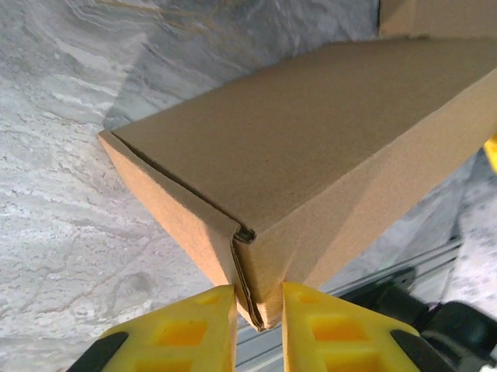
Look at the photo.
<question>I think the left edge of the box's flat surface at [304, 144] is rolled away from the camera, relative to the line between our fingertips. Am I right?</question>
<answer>Yep.</answer>
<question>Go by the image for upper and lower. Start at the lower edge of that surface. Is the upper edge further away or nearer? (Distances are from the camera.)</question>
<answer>Further away.</answer>
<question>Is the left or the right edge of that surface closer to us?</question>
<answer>Right.</answer>
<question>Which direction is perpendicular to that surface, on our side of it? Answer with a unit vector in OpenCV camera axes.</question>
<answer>x=-0.20, y=-0.82, z=-0.53</answer>
